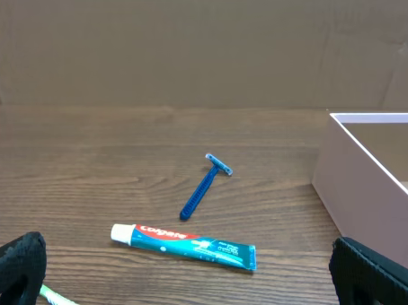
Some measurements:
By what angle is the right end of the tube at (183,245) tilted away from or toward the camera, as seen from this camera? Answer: 6° toward the camera
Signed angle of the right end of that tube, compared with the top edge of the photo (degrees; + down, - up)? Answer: 11
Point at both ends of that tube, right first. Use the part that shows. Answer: (256,259) and (111,231)
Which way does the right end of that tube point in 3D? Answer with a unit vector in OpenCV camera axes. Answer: [0.99, 0.15, -0.08]
